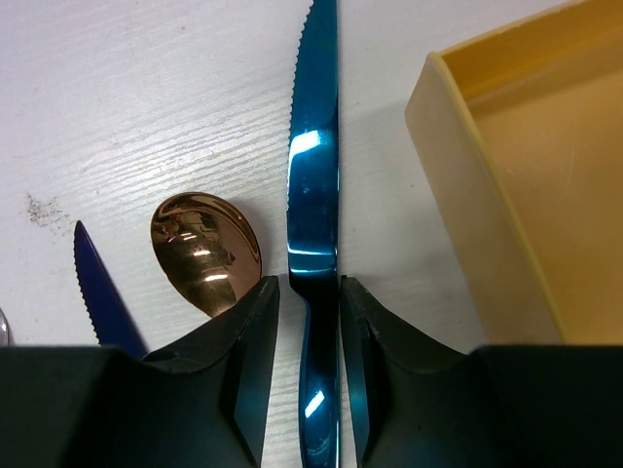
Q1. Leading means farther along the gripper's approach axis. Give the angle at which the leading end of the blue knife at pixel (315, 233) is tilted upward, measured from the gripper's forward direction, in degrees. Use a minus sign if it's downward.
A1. 48

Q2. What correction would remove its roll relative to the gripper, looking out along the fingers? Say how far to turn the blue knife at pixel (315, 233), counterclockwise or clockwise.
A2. 0°

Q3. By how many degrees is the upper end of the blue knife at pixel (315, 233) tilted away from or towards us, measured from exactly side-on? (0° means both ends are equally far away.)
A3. towards by 9°

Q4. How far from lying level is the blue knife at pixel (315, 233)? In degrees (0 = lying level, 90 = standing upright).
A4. 1°

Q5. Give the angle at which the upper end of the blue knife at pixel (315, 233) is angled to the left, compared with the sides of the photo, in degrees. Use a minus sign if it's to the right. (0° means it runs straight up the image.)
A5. 1

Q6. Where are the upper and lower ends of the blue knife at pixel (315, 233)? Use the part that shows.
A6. (312, 0) and (318, 467)

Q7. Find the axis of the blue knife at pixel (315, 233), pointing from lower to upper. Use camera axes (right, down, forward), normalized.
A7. x=-0.01, y=-0.99, z=-0.12

